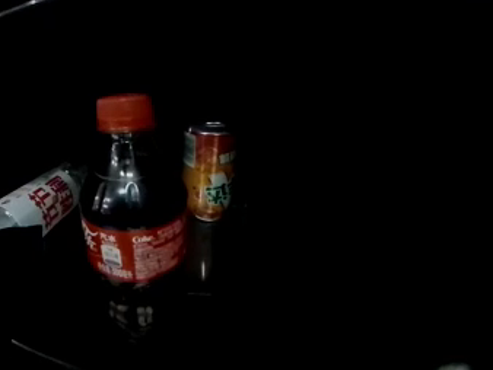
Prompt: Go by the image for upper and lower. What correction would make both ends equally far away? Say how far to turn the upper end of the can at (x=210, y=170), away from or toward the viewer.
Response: turn it 24 degrees away from the viewer

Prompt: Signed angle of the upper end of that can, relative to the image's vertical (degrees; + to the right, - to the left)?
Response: 1

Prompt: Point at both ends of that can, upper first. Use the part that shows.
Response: (x=210, y=121) and (x=208, y=220)

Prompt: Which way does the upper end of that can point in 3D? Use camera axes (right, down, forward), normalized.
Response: [0.08, -0.89, -0.44]

